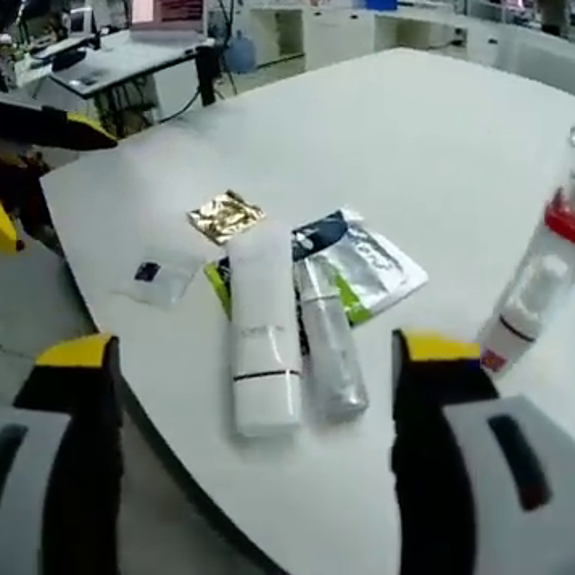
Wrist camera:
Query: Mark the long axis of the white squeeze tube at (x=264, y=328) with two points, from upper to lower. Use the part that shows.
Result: (x=256, y=220) and (x=272, y=435)
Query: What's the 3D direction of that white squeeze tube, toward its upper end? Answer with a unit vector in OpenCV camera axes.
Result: [-0.11, -0.71, 0.69]
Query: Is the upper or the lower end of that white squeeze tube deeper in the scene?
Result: Upper
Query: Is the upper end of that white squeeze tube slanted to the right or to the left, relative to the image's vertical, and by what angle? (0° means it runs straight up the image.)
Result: Left by 4°
